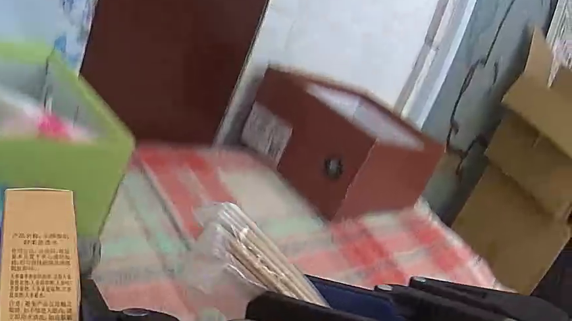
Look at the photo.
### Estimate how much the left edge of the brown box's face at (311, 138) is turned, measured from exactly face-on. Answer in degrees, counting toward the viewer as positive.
-33

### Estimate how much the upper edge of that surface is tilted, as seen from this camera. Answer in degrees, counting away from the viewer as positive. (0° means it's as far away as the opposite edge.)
2

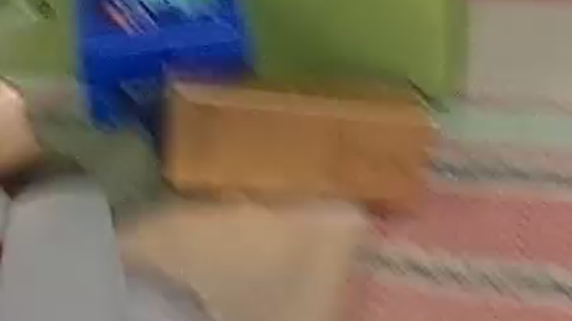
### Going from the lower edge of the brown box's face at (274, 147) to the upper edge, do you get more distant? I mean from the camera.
no

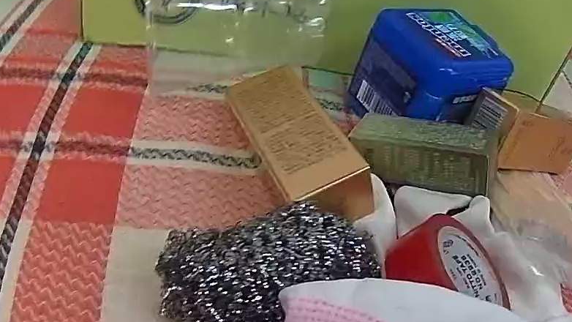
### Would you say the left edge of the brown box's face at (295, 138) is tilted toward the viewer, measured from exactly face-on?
no

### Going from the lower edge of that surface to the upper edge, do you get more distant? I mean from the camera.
yes

